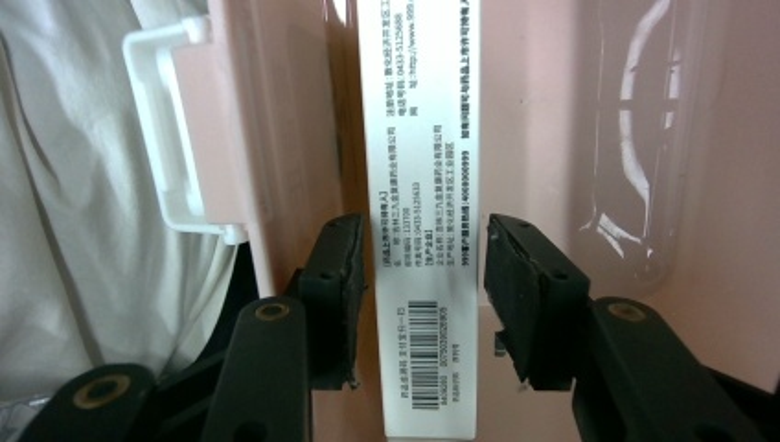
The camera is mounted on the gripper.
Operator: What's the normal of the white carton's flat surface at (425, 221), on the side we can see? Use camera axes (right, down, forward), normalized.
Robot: (-0.10, 0.27, -0.96)
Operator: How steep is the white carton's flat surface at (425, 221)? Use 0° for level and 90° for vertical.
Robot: 0 deg
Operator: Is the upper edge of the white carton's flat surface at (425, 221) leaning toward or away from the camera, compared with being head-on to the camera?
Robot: toward the camera
